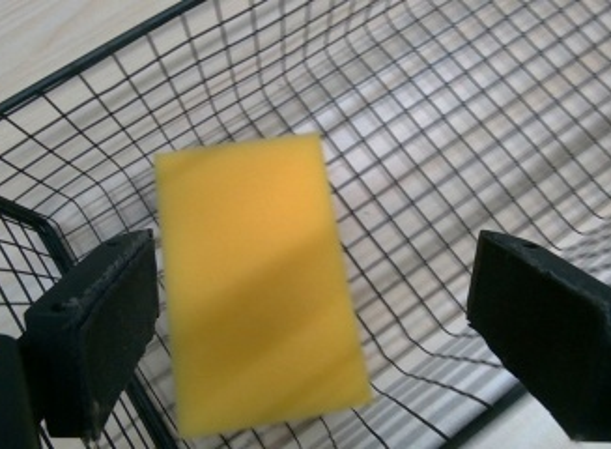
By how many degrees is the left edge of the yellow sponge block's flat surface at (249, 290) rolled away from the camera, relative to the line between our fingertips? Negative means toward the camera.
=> 1
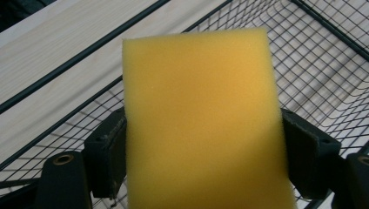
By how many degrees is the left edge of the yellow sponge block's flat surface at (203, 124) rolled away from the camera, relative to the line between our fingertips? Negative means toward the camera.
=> 0
